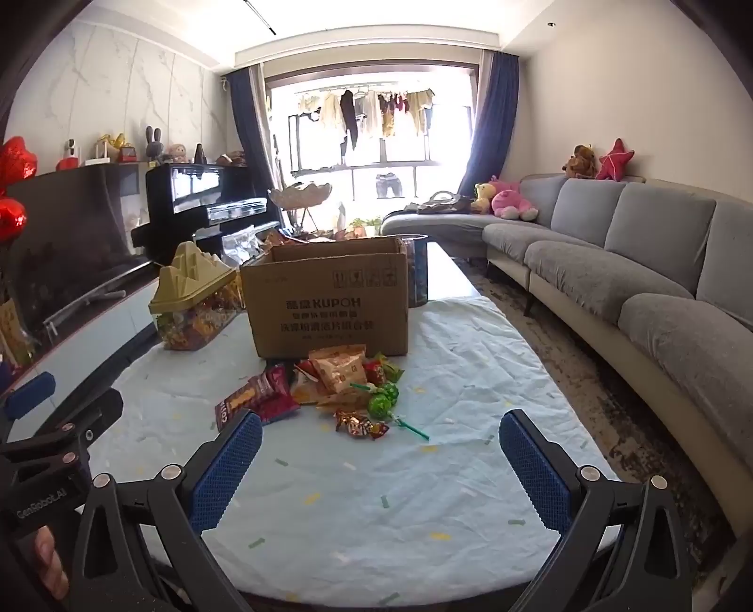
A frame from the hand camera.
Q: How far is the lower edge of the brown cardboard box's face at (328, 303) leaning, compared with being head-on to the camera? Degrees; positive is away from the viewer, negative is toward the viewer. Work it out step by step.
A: Normal (right, down, forward): [-0.02, 0.39, -0.92]
Result: 23
